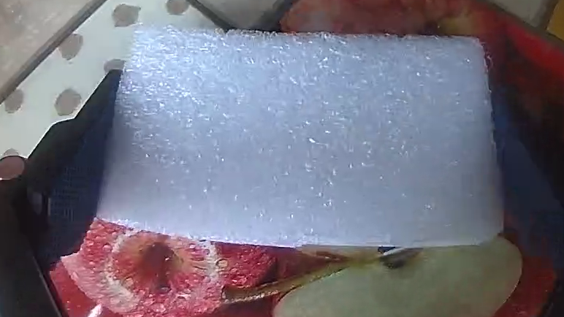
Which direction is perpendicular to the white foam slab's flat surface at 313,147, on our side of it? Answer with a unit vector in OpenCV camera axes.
[-0.05, -0.16, -0.99]
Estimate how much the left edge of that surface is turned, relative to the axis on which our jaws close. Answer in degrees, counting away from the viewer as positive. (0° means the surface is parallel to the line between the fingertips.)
1
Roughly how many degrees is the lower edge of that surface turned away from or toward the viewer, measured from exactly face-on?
11° toward.
